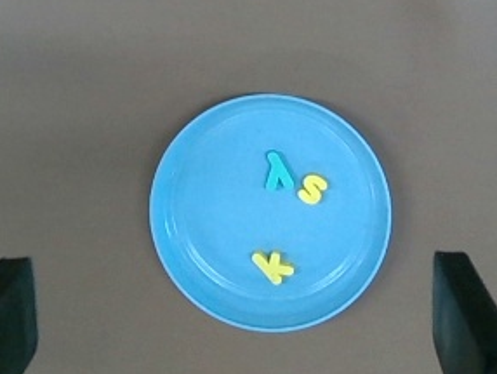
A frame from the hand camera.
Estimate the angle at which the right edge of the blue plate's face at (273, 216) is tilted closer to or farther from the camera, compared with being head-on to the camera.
closer to the camera by 4 degrees
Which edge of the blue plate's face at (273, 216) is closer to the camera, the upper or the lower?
the upper edge
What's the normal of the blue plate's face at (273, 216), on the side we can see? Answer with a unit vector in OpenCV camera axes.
(-0.10, 0.28, -0.95)
